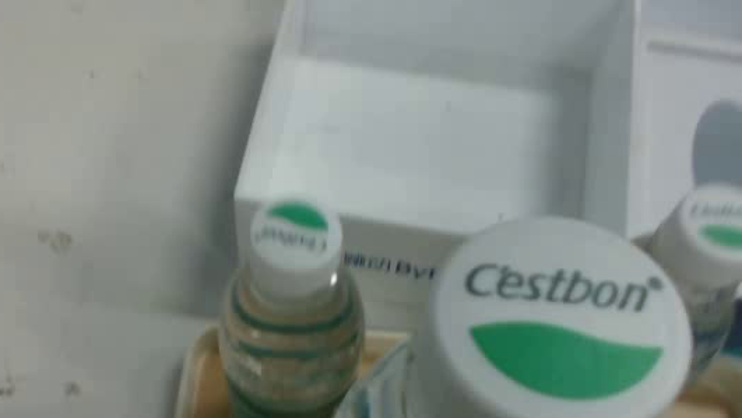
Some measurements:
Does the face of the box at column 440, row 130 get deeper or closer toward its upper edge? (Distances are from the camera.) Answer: deeper
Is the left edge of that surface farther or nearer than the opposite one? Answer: nearer
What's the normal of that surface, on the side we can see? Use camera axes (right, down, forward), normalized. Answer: x=0.08, y=-0.54, z=-0.84
